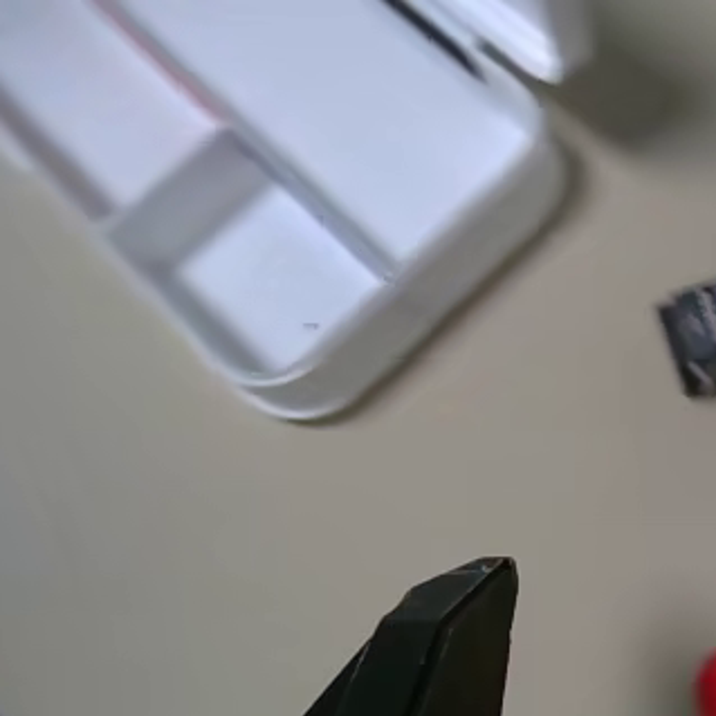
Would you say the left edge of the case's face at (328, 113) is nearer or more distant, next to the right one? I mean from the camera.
more distant

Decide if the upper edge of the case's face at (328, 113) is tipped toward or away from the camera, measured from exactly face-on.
away

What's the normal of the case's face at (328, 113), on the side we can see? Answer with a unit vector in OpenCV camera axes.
[-0.47, -0.39, -0.79]

